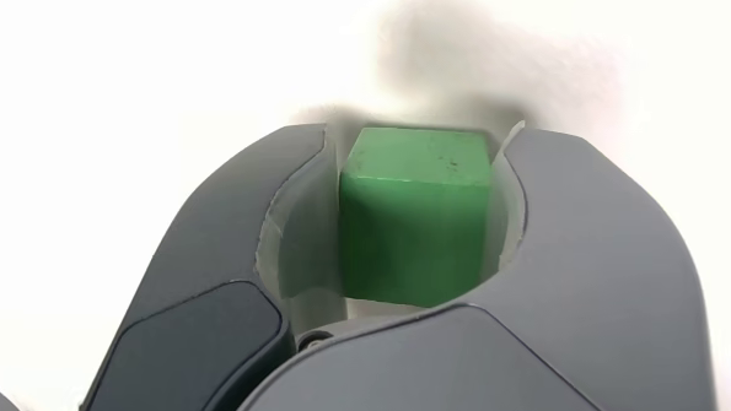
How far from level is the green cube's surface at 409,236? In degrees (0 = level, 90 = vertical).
2 deg
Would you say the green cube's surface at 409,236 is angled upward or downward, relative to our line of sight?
Down
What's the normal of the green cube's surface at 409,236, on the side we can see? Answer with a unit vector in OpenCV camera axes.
(-0.15, 0.40, -0.90)
